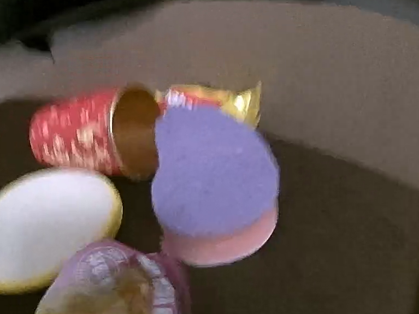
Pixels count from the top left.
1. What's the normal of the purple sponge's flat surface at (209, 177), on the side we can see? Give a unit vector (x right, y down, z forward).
x=-0.11, y=-0.69, z=-0.71
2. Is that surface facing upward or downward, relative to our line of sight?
Up
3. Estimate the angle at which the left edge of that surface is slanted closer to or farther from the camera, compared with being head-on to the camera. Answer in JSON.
{"direction": "farther", "degrees": 8}
